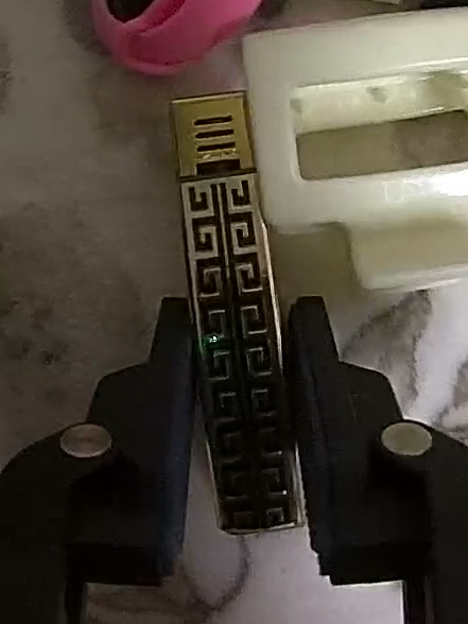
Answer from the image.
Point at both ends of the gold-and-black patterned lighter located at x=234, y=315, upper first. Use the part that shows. x=210, y=94 and x=260, y=533
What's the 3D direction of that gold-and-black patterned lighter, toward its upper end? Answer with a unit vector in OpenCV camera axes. x=-0.11, y=-0.99, z=0.00
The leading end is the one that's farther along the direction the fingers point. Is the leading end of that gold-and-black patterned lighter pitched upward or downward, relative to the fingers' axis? Up.
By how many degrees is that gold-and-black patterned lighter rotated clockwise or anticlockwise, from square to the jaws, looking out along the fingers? Anticlockwise by 7 degrees.
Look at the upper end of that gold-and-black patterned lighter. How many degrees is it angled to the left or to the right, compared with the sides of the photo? Left by 7 degrees.
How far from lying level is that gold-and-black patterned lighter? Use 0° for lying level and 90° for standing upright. 1 degree.
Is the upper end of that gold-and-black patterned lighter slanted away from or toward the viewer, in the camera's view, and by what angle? Toward by 1 degree.
